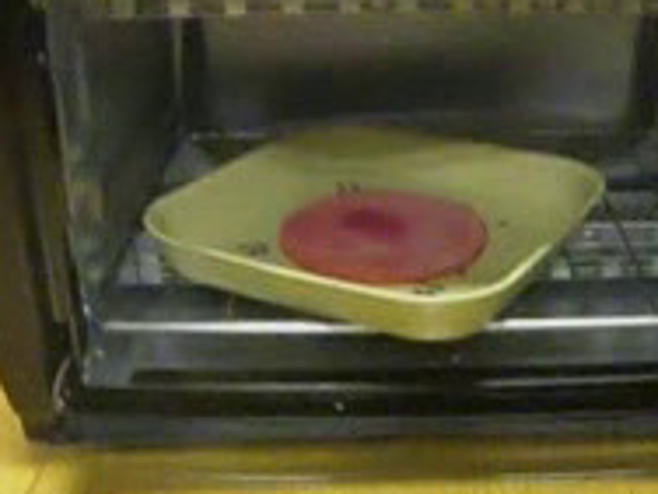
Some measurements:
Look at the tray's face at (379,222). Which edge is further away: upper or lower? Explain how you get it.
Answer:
Normal (right, down, forward): x=-0.02, y=-0.85, z=-0.52
Result: upper
